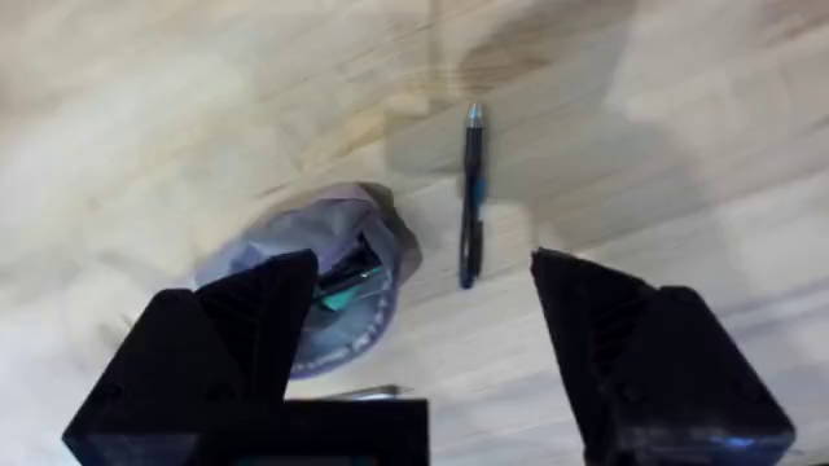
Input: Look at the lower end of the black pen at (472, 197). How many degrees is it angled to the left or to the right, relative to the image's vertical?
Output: To the left by 2°.
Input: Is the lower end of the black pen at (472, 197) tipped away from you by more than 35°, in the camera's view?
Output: No.
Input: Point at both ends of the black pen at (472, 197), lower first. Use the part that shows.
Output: (469, 288) and (475, 104)
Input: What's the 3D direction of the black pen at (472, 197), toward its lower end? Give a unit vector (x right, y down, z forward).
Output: (0.02, 0.92, 0.39)
